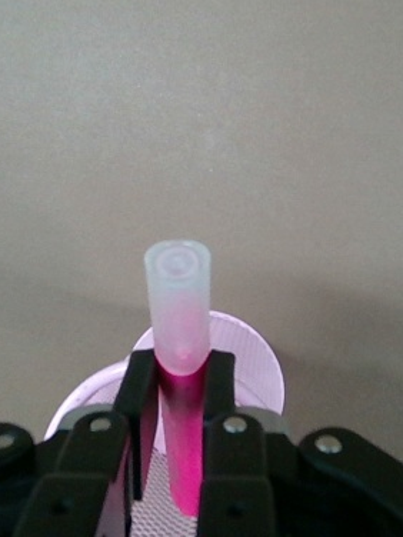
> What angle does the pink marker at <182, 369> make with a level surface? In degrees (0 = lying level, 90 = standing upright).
28 degrees.
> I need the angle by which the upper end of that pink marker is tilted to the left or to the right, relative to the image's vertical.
2 degrees left.
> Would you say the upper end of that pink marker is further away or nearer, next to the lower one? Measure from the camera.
Nearer.
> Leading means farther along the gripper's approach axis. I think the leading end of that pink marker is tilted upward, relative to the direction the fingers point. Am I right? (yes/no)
No.
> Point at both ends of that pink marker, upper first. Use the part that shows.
<178, 240> and <188, 515>
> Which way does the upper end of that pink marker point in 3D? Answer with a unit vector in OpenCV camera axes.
(-0.01, -0.81, -0.58)
